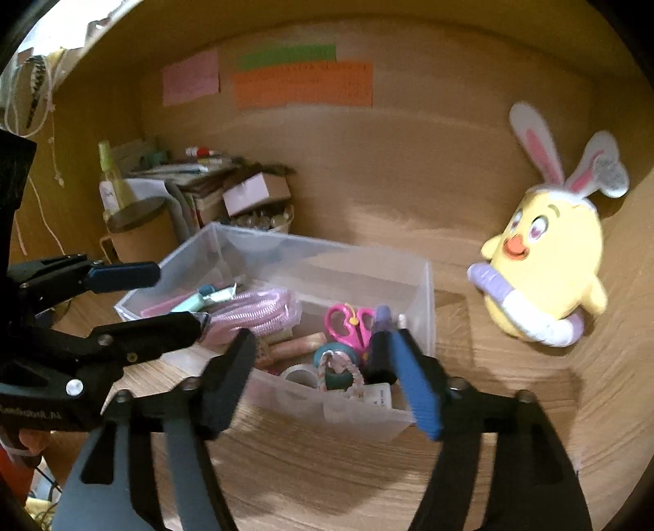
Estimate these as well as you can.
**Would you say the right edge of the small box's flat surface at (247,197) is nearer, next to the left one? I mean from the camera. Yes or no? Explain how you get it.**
Normal (right, down, forward): [-0.26, 0.29, -0.92]
Result: yes

